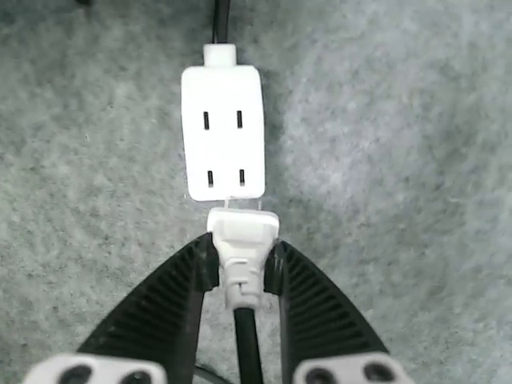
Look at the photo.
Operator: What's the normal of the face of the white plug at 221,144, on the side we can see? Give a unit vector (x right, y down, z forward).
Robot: x=0.03, y=0.32, z=-0.95
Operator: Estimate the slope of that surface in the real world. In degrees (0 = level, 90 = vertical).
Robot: 6 deg.
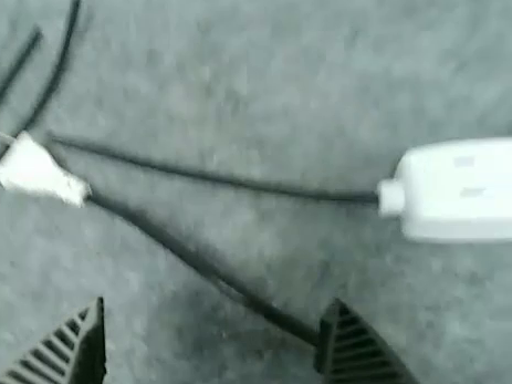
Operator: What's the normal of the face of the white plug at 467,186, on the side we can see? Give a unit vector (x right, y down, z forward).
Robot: x=-0.08, y=-0.36, z=-0.93
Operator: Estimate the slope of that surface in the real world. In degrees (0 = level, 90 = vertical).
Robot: 5 deg.
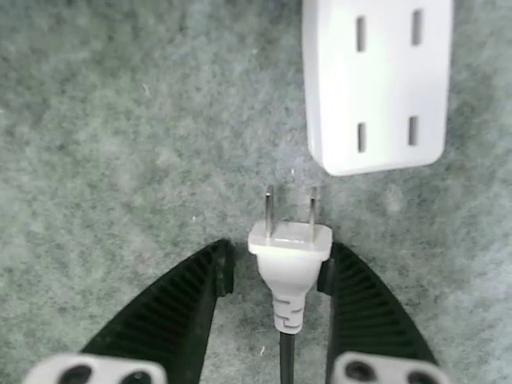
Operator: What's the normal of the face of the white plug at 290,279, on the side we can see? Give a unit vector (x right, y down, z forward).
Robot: x=-0.10, y=0.45, z=-0.89
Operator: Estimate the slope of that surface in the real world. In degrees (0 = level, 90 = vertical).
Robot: 8 deg.
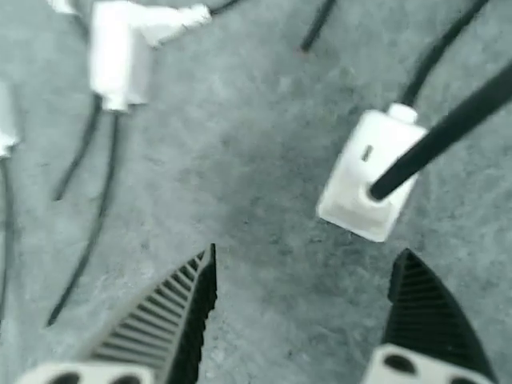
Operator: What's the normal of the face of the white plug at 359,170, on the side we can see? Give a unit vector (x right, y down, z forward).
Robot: x=-0.30, y=-0.06, z=-0.95
